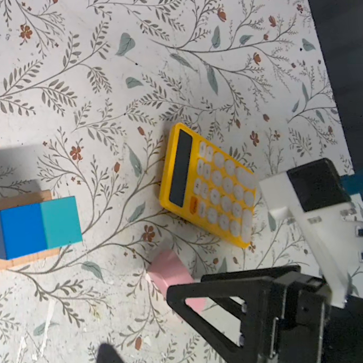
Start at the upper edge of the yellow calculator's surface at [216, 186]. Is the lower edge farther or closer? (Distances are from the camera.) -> closer
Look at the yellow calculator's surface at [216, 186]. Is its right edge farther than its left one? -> yes
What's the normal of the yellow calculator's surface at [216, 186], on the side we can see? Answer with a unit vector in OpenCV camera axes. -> [0.78, -0.10, -0.61]
